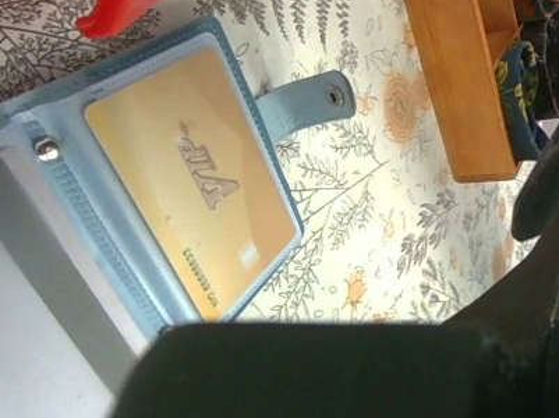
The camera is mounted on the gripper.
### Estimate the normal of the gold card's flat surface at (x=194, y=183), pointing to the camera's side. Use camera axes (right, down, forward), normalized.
(0.78, -0.01, -0.62)

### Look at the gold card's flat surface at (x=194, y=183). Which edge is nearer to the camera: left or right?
left

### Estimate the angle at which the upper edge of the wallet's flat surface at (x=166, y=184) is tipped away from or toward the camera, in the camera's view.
away by 1°

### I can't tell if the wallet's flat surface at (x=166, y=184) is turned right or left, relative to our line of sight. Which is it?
right

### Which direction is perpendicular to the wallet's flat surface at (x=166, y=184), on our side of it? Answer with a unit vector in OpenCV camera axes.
(0.77, 0.00, -0.64)

